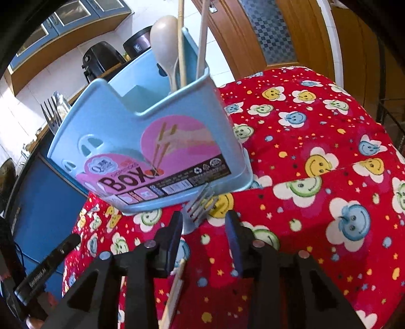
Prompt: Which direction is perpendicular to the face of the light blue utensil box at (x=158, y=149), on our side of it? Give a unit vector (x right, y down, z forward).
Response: x=0.08, y=0.70, z=-0.71

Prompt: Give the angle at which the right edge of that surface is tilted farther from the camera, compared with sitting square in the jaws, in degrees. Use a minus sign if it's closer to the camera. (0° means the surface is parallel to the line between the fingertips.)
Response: 4

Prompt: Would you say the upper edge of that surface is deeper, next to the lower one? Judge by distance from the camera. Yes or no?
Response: no

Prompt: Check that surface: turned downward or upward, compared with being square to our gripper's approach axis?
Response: downward

